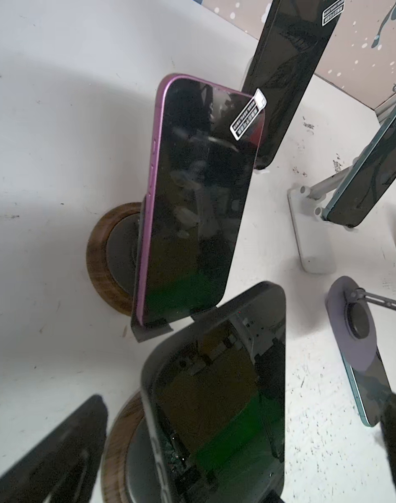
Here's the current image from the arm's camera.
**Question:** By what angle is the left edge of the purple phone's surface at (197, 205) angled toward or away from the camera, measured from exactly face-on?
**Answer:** toward by 35 degrees

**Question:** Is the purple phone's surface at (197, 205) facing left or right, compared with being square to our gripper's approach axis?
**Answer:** right

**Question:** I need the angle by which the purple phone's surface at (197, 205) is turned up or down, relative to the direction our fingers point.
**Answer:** down by 9 degrees

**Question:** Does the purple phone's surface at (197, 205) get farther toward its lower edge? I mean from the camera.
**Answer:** yes

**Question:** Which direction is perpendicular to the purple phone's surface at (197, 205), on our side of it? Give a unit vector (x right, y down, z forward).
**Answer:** [0.54, 0.46, -0.71]

